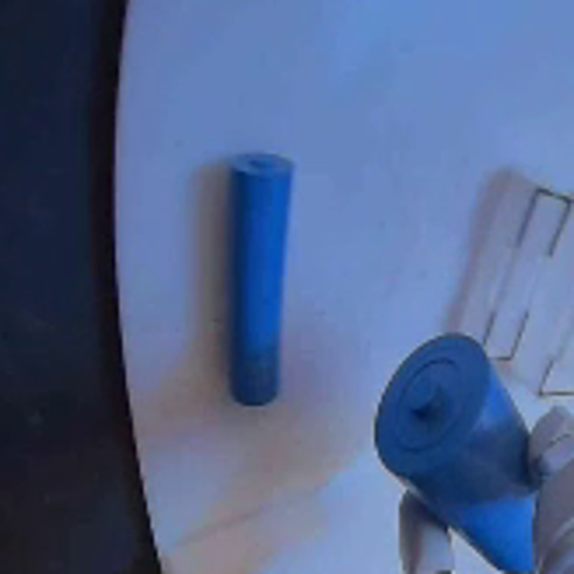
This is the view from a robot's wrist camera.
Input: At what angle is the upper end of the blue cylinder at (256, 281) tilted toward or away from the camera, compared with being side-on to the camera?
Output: toward the camera by 26°
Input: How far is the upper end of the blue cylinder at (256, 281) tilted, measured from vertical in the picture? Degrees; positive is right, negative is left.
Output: 2
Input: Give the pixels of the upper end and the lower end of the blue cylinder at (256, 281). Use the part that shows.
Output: (264, 155) and (255, 404)
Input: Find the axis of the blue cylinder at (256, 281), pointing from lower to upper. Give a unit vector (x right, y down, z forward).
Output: [0.05, -0.90, -0.43]
